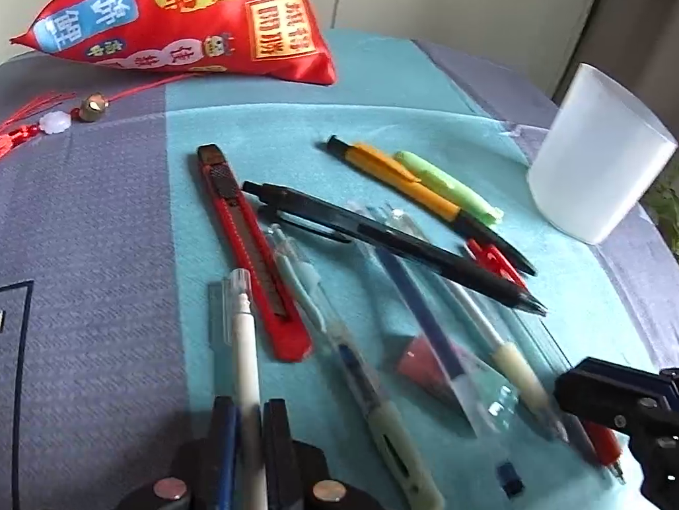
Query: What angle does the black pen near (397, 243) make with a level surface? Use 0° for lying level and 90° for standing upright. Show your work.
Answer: Ends: left (242, 185); right (546, 312)
Axis, right to left (right, down, forward): (-0.89, -0.37, 0.26)
Up: (0.23, -0.63, -0.74)
Result: 10 degrees
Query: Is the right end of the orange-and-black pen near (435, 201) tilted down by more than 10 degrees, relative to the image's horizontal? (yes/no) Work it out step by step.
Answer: Ends: right (534, 274); left (329, 139)
Result: Yes
